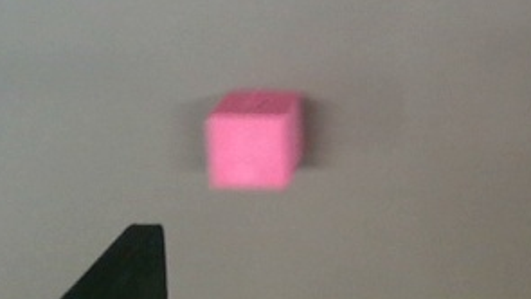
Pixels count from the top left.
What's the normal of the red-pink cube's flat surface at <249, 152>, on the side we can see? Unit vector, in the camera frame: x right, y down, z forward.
[-0.21, 0.39, -0.89]
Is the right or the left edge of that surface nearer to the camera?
the right edge
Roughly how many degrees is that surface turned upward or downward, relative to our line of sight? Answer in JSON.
{"direction": "down", "degrees": 24}
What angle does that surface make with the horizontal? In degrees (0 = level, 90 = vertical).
1 deg
